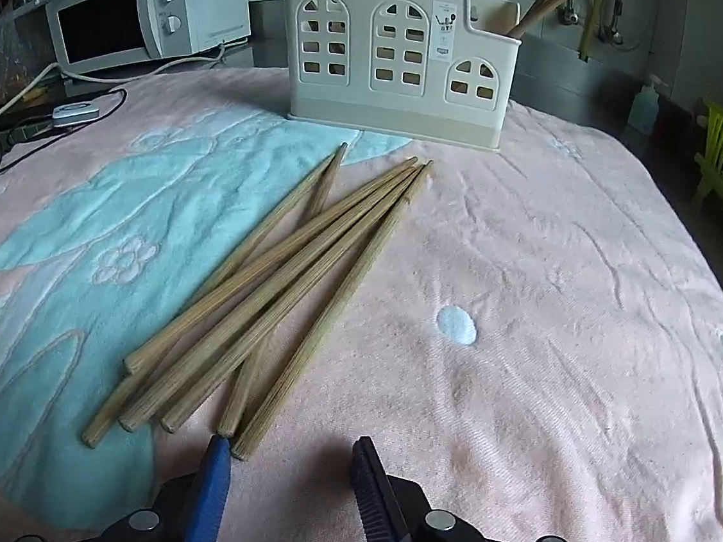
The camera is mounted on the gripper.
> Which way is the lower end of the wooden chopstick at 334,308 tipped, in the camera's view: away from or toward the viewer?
toward
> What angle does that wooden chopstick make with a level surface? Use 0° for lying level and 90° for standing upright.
1°
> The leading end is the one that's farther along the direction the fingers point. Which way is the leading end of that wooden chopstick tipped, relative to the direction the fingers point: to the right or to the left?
right
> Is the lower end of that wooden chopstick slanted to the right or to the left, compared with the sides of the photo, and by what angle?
left by 33°
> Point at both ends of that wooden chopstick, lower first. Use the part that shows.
235,456 and 429,160
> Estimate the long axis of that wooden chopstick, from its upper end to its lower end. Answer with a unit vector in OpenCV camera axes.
x=-0.38, y=0.59, z=-0.71
